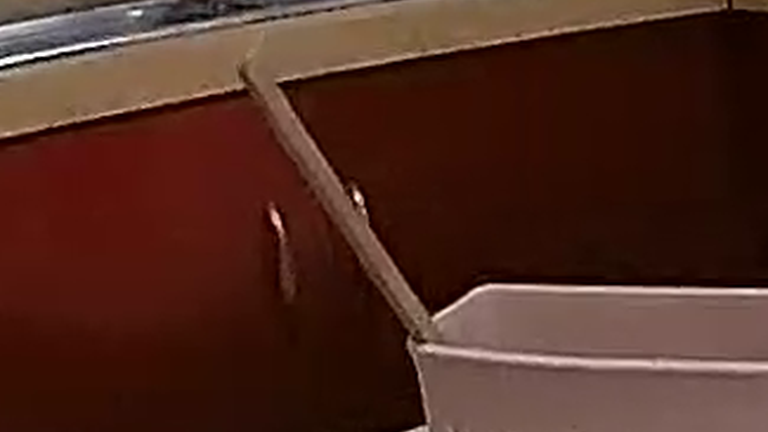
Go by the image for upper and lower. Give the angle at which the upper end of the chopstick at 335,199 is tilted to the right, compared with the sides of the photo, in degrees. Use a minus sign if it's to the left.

-33

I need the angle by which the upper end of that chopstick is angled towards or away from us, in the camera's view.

Towards us by 12 degrees

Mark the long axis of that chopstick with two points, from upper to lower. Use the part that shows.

245,57 and 430,339

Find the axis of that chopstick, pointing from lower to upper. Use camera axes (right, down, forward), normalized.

[-0.55, -0.80, -0.23]

